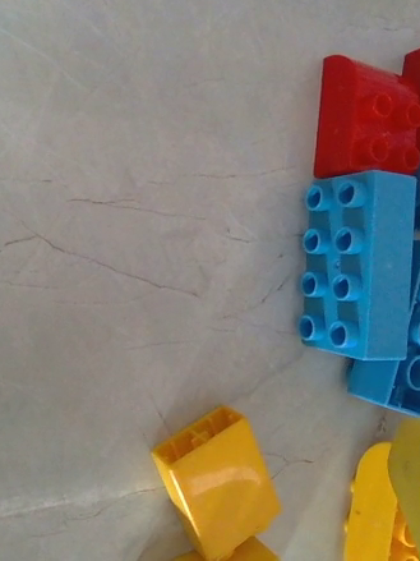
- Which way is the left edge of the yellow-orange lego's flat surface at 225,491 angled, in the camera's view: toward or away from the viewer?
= toward the viewer
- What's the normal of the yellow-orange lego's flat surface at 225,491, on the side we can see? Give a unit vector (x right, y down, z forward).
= [0.51, 0.05, -0.86]
